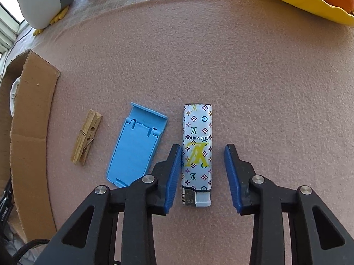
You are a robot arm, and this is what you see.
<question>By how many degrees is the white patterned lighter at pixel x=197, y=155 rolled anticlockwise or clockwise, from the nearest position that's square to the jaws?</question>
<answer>1 degree anticlockwise</answer>
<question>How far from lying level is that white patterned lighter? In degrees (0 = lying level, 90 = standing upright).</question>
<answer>1 degree</answer>
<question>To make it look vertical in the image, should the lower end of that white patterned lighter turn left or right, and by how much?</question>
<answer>turn it 1 degree left</answer>
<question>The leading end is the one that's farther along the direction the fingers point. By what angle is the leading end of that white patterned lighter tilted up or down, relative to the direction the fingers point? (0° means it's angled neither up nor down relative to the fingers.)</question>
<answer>59 degrees up</answer>
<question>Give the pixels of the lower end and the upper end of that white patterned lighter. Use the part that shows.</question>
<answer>x=198, y=206 and x=196, y=103</answer>
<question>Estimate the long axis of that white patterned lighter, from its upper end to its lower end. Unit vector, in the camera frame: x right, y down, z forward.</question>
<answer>(-0.01, 0.99, -0.14)</answer>
